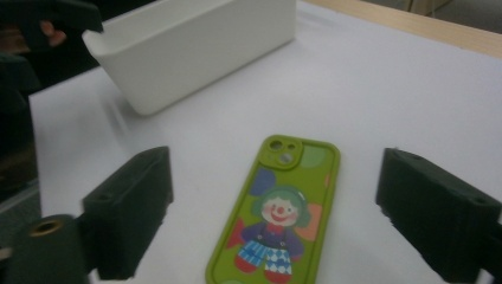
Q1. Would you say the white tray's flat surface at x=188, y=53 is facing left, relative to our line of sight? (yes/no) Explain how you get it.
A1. Normal (right, down, forward): (0.54, 0.59, -0.60)
Result: no

